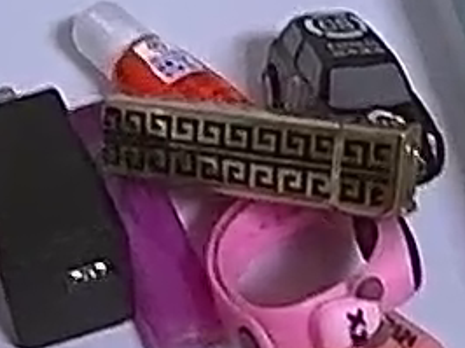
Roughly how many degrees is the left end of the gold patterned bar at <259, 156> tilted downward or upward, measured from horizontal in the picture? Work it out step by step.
Ends: left <91, 130>; right <426, 182>
Result: 9° up
